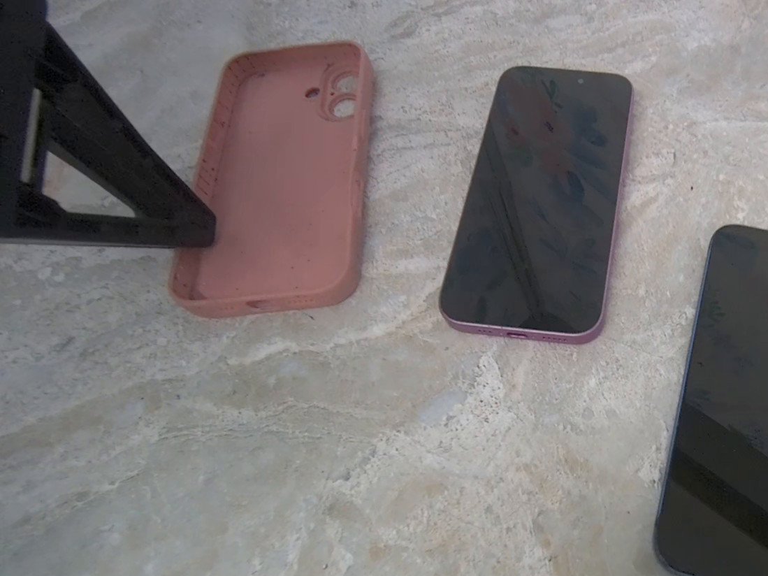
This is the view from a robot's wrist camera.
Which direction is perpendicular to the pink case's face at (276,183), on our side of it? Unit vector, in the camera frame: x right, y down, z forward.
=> (-0.40, -0.56, -0.73)
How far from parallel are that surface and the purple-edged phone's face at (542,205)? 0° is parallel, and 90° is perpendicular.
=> 0 degrees
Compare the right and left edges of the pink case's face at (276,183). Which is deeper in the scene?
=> left
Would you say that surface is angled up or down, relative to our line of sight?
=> up
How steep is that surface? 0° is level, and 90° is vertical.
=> 1 degree
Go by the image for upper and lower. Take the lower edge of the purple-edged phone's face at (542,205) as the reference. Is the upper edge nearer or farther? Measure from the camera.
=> farther
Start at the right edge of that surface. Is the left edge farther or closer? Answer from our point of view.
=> farther
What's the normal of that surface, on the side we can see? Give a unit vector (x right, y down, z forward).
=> (-0.40, -0.56, -0.73)
